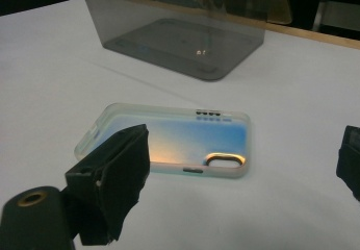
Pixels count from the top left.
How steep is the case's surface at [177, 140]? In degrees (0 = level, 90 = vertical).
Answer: 0 degrees
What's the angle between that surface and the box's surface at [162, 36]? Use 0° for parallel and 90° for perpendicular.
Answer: 89 degrees
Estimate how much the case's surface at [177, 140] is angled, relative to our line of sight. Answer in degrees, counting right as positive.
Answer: -10
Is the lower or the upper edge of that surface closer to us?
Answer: the lower edge
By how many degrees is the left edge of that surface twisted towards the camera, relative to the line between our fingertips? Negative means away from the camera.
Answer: -1
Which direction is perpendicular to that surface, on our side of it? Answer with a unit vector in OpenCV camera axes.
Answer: [-0.12, -0.74, -0.67]
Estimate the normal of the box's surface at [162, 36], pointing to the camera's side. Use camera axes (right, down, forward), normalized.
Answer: [-0.61, 0.57, -0.55]
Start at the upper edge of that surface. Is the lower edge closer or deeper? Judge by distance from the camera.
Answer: deeper
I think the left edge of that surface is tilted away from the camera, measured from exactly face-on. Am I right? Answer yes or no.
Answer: yes
